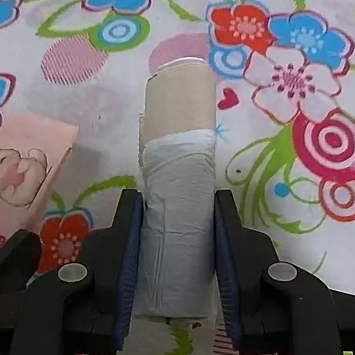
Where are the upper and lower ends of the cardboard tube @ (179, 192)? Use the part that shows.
(183, 56) and (174, 327)
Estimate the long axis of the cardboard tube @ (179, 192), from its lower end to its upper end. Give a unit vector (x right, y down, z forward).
[0.03, -0.95, 0.31]
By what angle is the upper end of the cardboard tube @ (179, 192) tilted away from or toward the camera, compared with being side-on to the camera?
Away from the camera by 18 degrees.
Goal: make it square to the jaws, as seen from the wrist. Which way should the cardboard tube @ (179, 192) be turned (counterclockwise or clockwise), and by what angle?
Turn it counterclockwise by 3 degrees.
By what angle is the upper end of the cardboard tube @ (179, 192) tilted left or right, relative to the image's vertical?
Right by 2 degrees.
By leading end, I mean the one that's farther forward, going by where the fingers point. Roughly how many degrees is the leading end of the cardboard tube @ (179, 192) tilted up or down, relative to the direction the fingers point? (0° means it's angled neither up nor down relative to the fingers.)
Up by 47 degrees.
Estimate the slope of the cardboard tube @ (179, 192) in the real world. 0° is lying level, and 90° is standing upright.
11 degrees.
